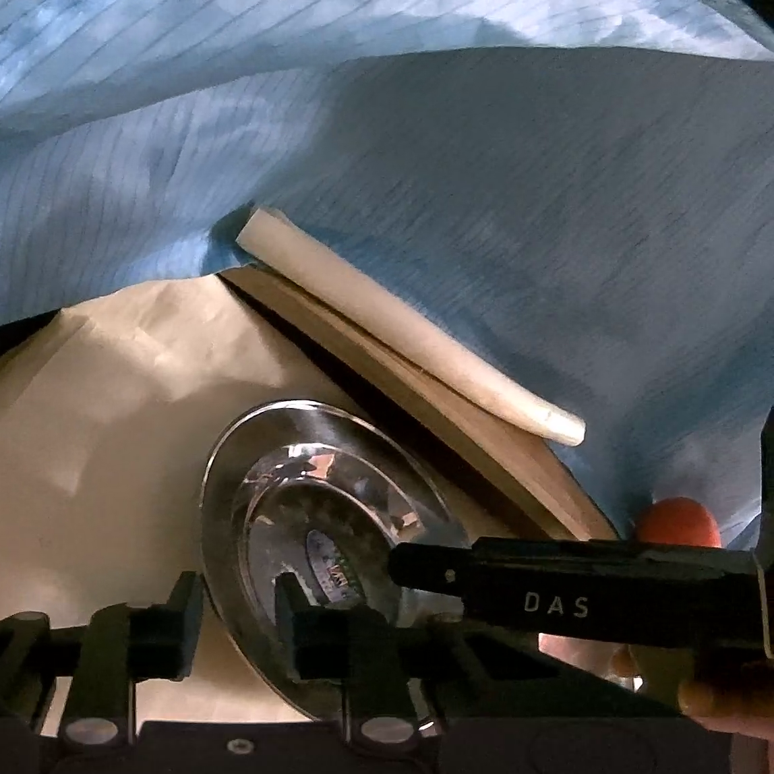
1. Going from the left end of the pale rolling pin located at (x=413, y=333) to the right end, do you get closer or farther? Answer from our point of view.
farther
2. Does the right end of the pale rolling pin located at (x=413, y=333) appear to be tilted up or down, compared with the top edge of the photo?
down
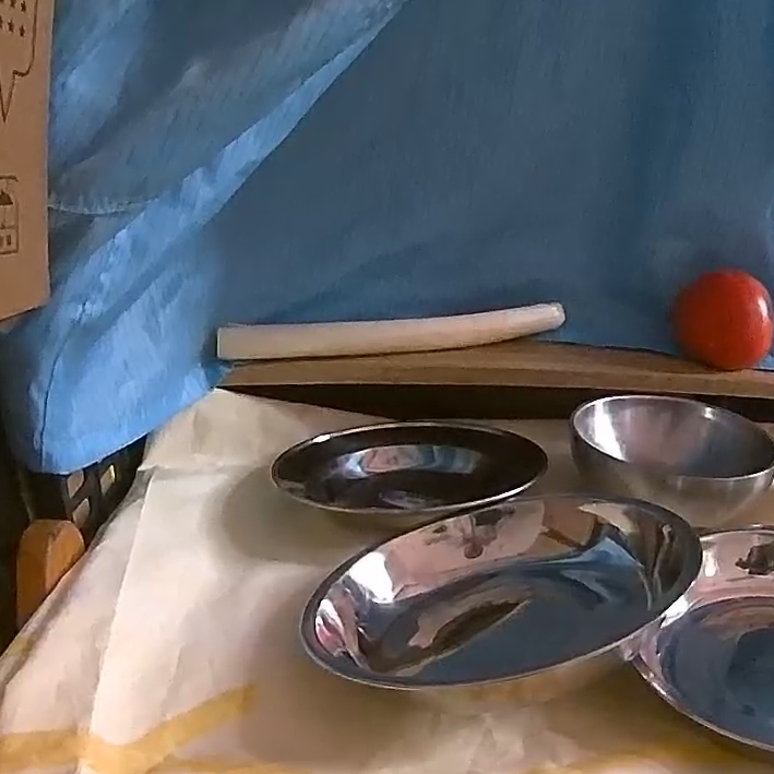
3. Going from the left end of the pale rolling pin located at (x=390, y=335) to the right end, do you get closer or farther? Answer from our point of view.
farther
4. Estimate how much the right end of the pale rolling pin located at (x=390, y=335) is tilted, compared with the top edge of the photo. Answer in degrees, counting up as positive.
5
